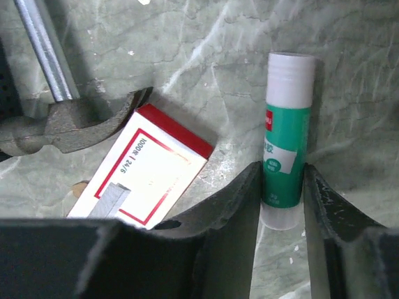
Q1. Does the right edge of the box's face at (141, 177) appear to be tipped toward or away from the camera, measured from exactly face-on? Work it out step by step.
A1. Normal (right, down, forward): [-0.26, 0.37, -0.89]
Result: Toward

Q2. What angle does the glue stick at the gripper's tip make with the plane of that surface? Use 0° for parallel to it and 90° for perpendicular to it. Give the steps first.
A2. Ends: lower (278, 229); upper (294, 53)
Axis, upper to lower (right, down, forward): [0.01, 0.93, 0.37]
Other normal: [-0.26, 0.37, -0.89]
Result: 1°

